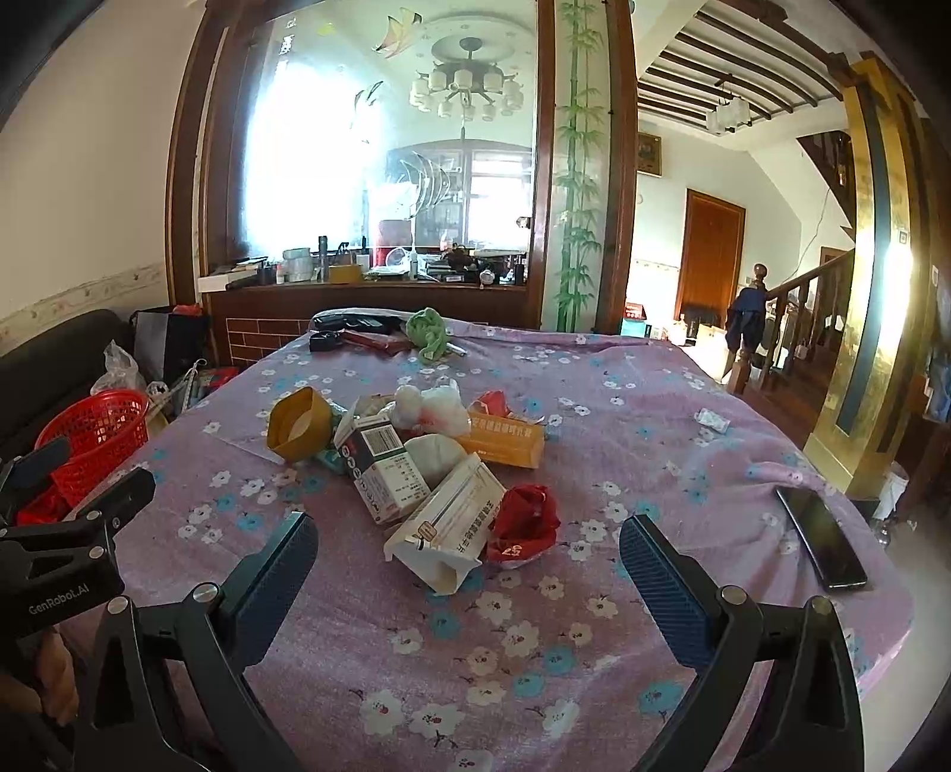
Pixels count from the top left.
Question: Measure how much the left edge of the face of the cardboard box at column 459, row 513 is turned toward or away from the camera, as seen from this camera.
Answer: Toward the camera by 37 degrees

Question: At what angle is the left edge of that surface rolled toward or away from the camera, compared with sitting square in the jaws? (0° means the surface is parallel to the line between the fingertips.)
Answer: Toward the camera by 35 degrees

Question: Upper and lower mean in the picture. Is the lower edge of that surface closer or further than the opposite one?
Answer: Closer

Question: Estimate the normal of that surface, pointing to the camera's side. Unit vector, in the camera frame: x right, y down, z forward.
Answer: [0.59, -0.57, -0.57]

